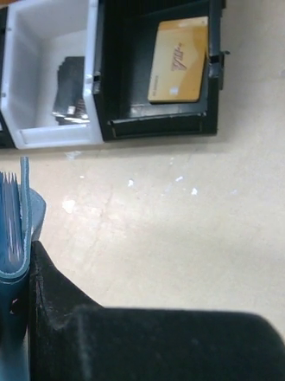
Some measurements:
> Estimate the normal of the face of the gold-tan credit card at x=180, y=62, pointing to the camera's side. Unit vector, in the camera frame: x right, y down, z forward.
(-0.16, -0.16, -0.97)
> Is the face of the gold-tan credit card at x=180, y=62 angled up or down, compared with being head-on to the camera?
Up.
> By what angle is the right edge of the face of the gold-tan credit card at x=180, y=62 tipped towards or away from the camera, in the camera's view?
Towards by 7 degrees.
